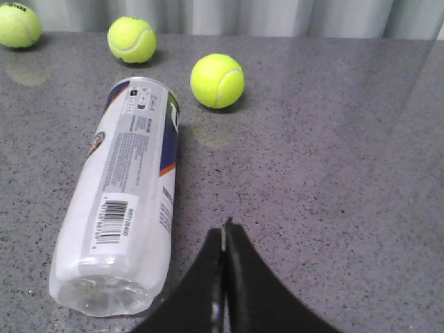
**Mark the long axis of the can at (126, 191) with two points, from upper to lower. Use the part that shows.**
(148, 78) and (101, 316)

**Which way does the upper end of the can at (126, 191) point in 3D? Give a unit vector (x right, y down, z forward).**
[-0.04, -0.73, 0.68]

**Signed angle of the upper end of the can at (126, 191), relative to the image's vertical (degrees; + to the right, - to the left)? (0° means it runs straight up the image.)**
11

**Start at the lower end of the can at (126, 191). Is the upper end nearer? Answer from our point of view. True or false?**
false

